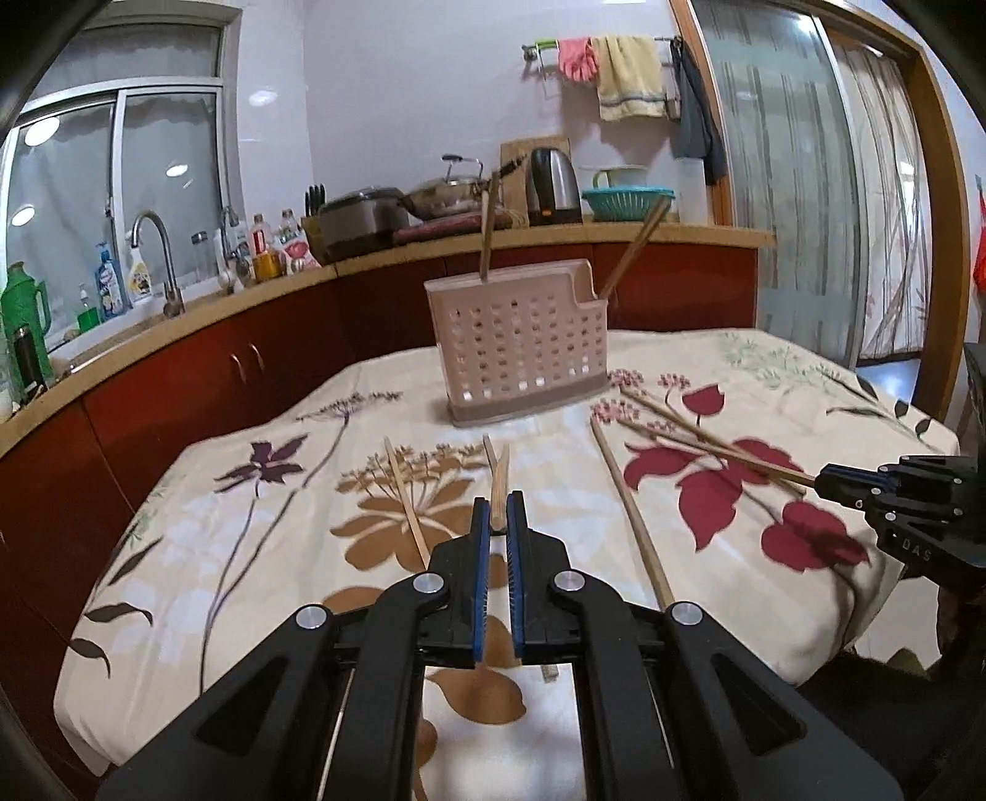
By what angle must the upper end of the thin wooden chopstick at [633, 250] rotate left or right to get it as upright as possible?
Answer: Turn it left by 36 degrees.
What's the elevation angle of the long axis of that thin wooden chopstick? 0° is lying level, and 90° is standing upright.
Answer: 54 degrees.
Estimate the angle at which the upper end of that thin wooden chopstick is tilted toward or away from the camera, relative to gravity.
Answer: Toward by 1 degree.
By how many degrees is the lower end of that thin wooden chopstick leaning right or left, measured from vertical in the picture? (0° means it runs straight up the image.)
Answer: Left by 34 degrees.
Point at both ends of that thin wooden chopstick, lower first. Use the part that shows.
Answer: [601, 298] and [665, 202]
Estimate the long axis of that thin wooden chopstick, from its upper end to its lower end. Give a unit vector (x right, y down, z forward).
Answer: x=-0.43, y=0.70, z=0.57
